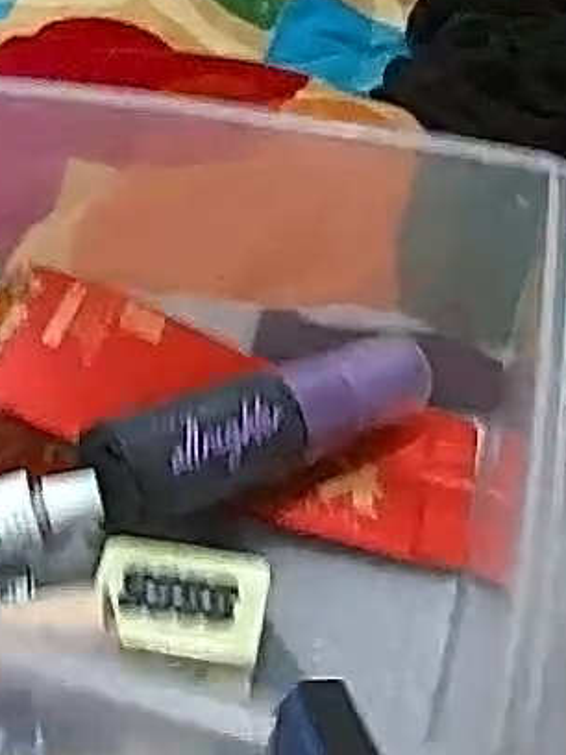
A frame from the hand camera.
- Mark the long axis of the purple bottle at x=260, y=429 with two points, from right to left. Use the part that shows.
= x=426, y=358 and x=94, y=498
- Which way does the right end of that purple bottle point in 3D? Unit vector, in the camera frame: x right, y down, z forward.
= x=0.75, y=-0.30, z=0.59
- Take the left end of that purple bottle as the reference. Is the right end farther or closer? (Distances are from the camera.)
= Farther.
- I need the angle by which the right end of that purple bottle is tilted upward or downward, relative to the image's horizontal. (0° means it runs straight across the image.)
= Up by 23°.
